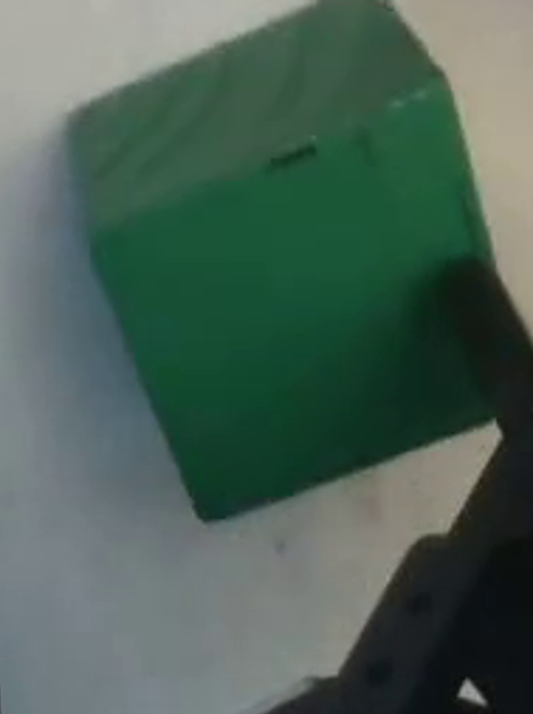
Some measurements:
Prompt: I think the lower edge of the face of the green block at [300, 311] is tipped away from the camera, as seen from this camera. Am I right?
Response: Yep

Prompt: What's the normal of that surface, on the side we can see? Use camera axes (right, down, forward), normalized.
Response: x=0.10, y=0.46, z=-0.89

